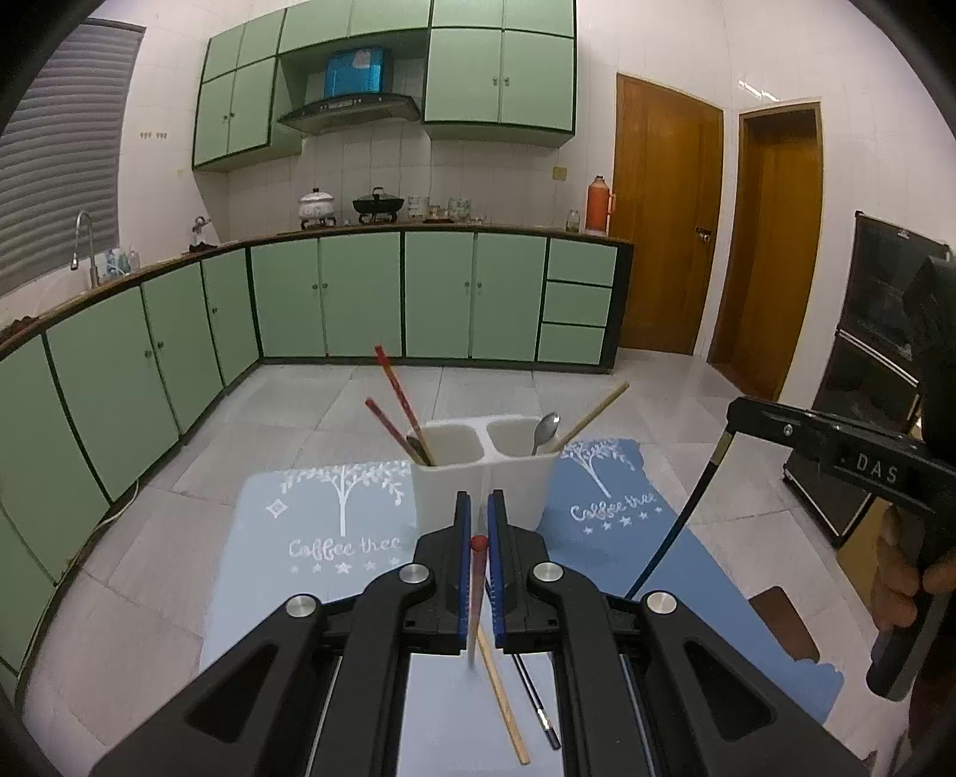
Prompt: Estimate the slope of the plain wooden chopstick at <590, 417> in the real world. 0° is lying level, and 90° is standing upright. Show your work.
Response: Ends: right <627, 382>; left <551, 452>
Axis, left to right (right, down, forward): [0.50, -0.64, -0.58]
Up: [0.05, -0.89, -0.46]
Result: 60°.

